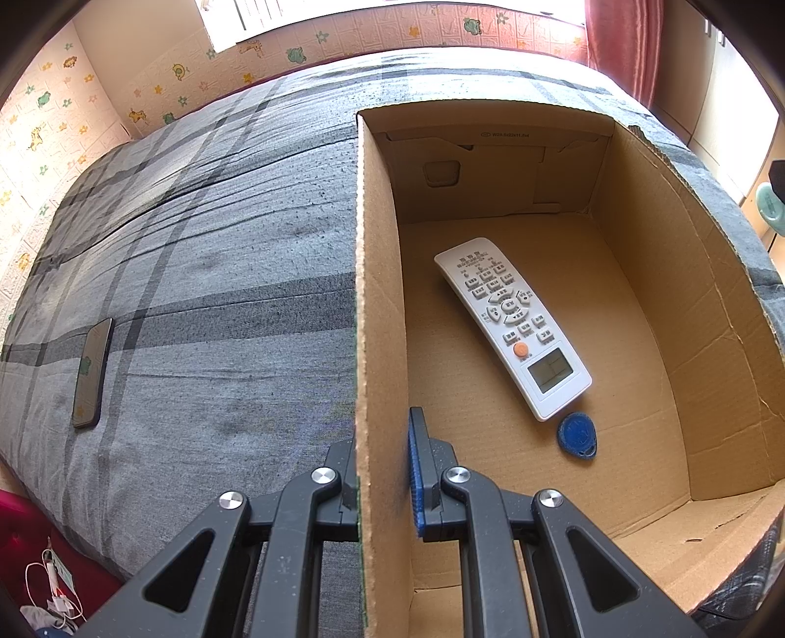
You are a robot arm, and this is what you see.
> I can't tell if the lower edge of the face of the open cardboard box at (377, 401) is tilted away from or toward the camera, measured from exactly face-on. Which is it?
Toward
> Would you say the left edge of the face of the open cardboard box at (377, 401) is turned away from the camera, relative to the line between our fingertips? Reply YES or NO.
NO
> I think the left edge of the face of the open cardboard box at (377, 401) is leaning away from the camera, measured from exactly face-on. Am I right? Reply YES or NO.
NO
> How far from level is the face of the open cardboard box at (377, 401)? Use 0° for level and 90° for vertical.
77 deg
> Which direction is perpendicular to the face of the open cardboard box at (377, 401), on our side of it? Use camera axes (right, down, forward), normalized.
x=0.94, y=-0.22, z=-0.28
